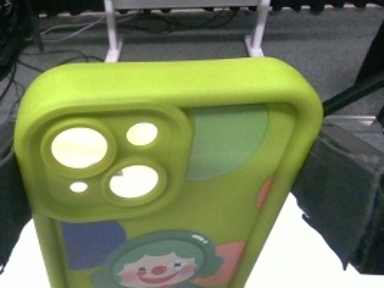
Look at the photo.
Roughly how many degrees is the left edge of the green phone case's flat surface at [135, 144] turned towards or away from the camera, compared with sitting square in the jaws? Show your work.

Normal (right, down, forward): [0.26, 0.60, -0.76]
Line between the fingertips: [0.98, 0.00, 0.19]
Result: 6 deg towards the camera

